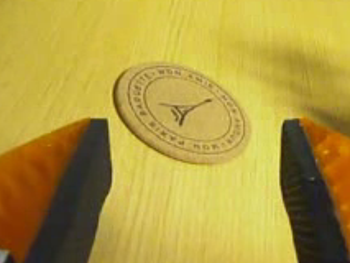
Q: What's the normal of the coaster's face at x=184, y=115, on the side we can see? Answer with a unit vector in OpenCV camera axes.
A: x=0.44, y=-0.60, z=-0.67
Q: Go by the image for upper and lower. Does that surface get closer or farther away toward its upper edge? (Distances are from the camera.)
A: Farther away
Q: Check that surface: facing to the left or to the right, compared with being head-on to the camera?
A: Right
